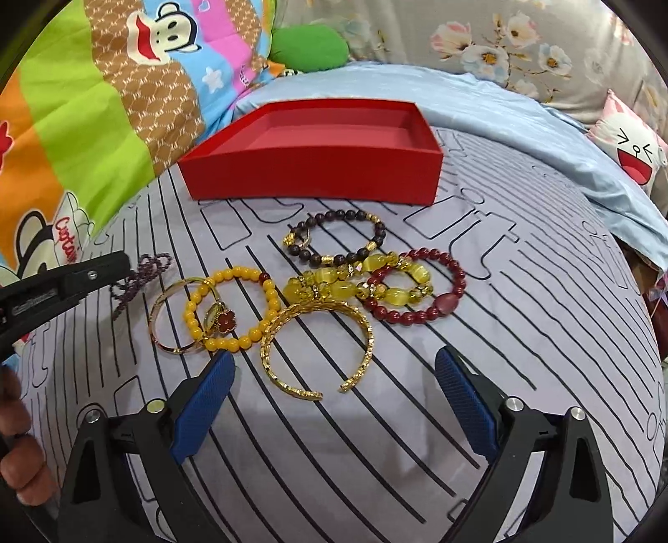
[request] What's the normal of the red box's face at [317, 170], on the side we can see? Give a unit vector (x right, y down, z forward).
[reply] [-0.16, 0.77, -0.62]
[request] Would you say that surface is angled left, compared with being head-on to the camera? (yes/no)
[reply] yes
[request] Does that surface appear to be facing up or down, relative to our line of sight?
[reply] down
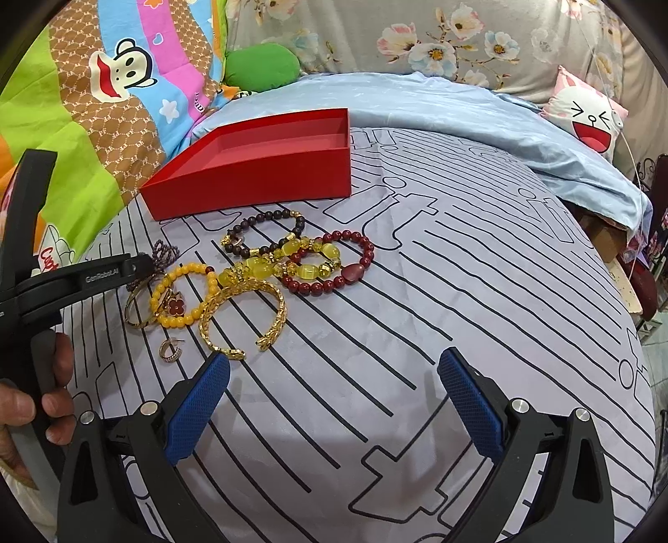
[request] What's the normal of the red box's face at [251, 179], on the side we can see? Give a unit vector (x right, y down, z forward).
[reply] [-0.02, 0.75, -0.66]
